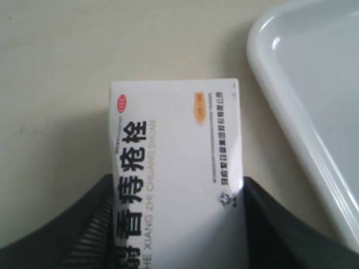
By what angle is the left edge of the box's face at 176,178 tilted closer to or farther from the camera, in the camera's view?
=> 0°
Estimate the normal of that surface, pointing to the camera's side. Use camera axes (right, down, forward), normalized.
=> x=0.00, y=-0.23, z=-0.97
